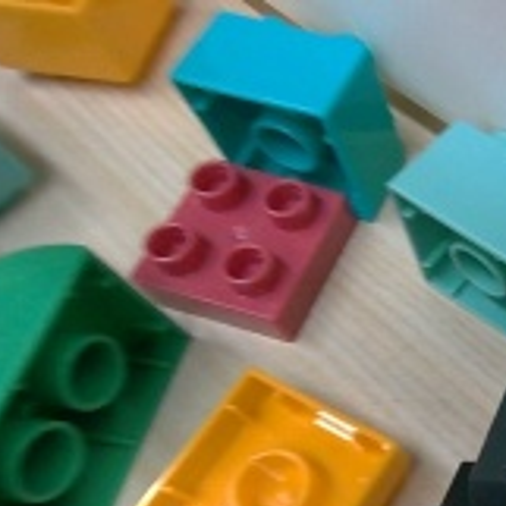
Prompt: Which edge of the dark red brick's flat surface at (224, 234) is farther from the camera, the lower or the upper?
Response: upper

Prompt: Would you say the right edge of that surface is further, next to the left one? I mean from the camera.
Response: no

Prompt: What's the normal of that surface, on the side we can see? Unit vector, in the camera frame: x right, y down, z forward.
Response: (-0.37, -0.53, -0.76)

